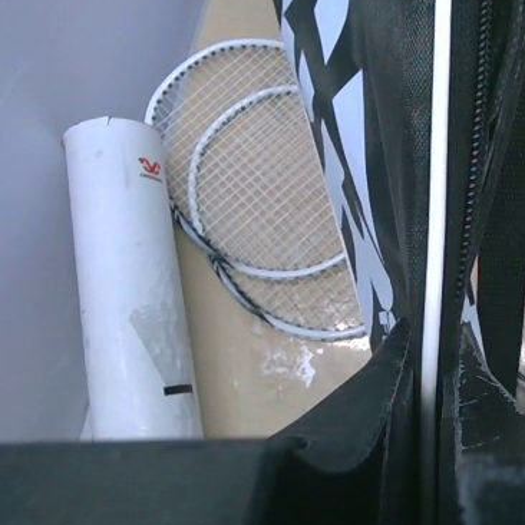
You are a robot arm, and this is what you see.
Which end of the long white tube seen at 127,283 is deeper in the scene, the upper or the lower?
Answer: Upper
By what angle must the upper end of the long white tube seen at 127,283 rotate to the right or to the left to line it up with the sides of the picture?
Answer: Turn it 6 deg right
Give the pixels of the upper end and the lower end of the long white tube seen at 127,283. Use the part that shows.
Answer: 110,116 and 145,451
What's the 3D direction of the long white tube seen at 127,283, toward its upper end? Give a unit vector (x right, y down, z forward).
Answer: (-0.16, -0.95, 0.27)
